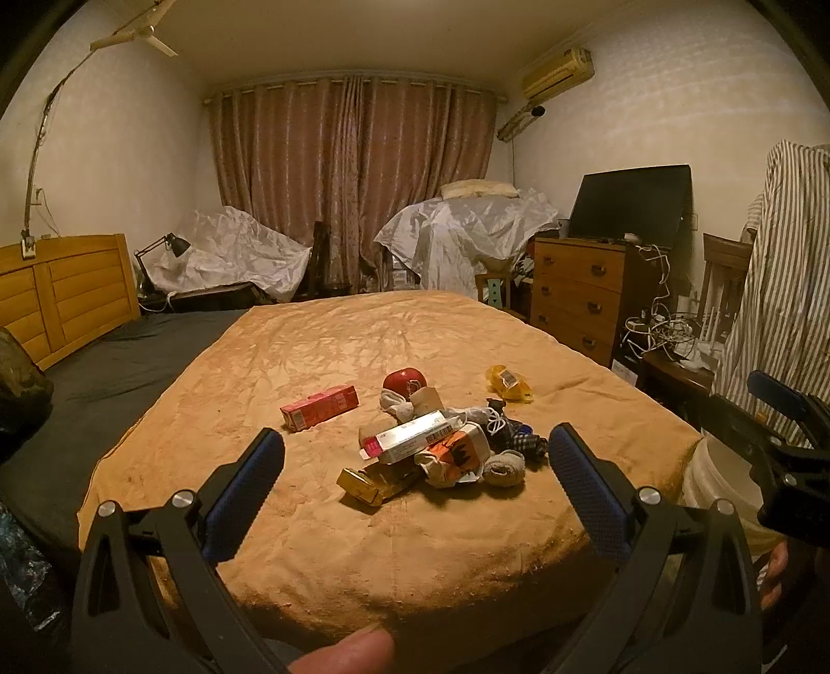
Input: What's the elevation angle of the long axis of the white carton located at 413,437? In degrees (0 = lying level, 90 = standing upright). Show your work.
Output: Ends: left 368,458; right 458,414
Axis, right to left (right, down, forward): (-0.88, 0.36, -0.32)
Up: (-0.03, -0.95, -0.30)
Result: 13°
